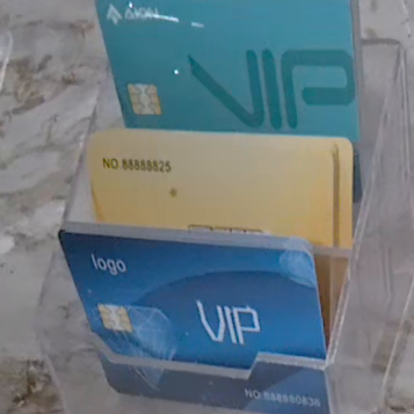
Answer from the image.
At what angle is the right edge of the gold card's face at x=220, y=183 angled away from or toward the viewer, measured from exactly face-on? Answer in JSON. {"direction": "toward", "degrees": 29}
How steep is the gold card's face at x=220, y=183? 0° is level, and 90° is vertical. 41 degrees.
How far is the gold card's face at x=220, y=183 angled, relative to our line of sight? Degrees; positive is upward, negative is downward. 7
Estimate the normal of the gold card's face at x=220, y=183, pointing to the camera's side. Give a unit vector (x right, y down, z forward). [-0.49, -0.09, -0.87]
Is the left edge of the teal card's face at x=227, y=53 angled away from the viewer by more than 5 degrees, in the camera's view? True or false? True.
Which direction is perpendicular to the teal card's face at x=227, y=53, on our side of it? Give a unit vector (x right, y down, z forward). [-0.48, 0.14, -0.87]
